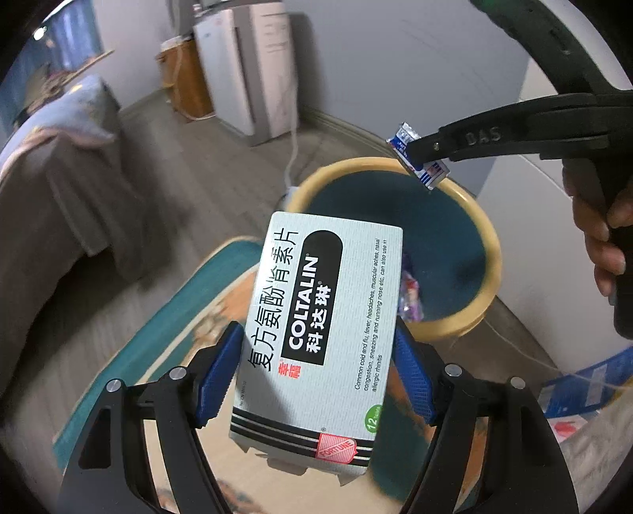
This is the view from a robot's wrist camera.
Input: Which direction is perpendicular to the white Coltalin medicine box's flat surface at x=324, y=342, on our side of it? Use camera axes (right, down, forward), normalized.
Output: [-0.11, -0.41, -0.90]
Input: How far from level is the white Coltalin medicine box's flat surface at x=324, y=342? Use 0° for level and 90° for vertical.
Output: 10 degrees
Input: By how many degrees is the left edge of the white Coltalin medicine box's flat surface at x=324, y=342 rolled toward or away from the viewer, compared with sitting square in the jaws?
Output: away by 7 degrees
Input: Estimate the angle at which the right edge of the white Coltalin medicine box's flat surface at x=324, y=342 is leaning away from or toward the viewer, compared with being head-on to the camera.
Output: toward by 5 degrees
